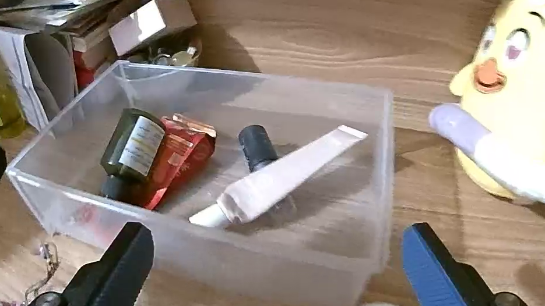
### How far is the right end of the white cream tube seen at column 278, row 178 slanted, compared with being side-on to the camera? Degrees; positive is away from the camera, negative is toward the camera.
13

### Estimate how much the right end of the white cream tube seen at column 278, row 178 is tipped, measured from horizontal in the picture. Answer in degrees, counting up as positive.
33

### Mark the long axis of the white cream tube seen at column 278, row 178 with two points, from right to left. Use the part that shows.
column 360, row 124 and column 195, row 231

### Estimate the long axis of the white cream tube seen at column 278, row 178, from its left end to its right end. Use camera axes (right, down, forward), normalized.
x=0.82, y=-0.52, z=0.24

